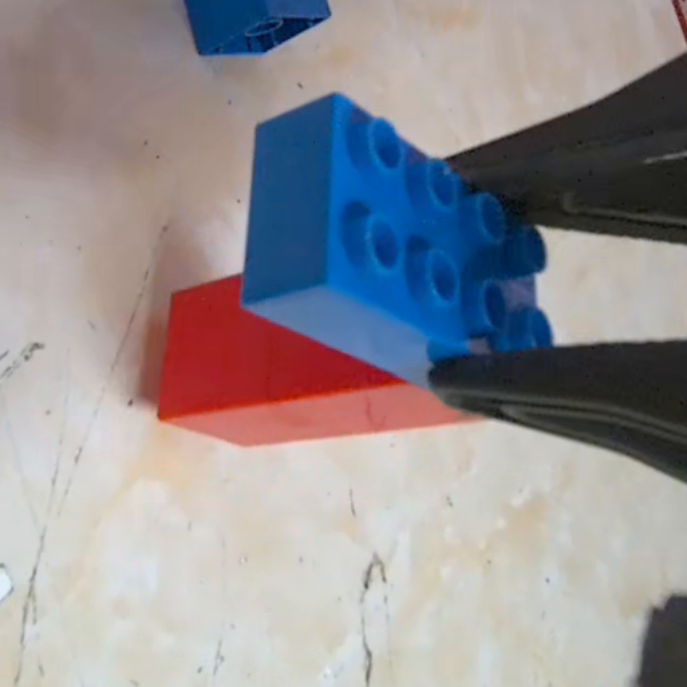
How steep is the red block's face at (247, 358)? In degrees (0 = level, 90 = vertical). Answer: 88 degrees
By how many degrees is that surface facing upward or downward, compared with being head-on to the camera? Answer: Upward by 11 degrees
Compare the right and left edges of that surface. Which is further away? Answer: The left edge
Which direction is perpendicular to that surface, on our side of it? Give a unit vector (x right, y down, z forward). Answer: x=-0.62, y=-0.14, z=-0.77
